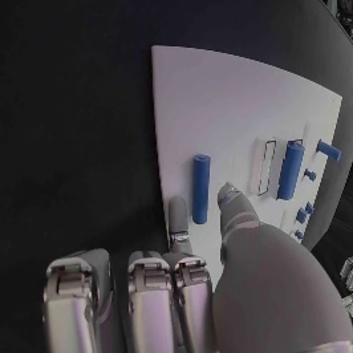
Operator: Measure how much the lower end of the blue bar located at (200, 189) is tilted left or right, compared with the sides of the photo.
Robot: 3 degrees left.
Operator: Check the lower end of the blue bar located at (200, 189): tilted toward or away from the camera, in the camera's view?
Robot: Away.
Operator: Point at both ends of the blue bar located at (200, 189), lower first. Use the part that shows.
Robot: (198, 223) and (202, 154)
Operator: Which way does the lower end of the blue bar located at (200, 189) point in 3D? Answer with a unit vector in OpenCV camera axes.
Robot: [0.02, 0.91, 0.42]
